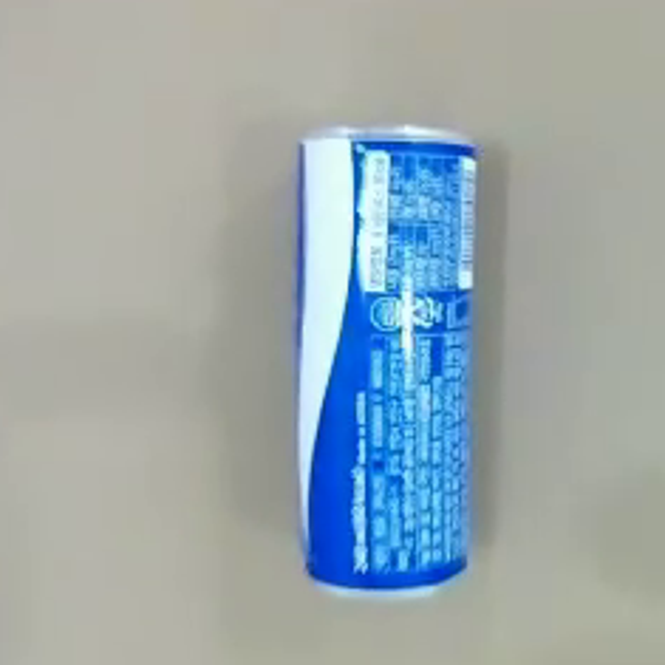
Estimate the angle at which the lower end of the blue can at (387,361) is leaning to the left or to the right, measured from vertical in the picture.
2 deg to the left
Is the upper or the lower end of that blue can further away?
The lower end
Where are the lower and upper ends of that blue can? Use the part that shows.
(385,594) and (399,128)
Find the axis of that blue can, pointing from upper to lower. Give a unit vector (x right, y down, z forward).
[-0.02, 0.99, 0.12]
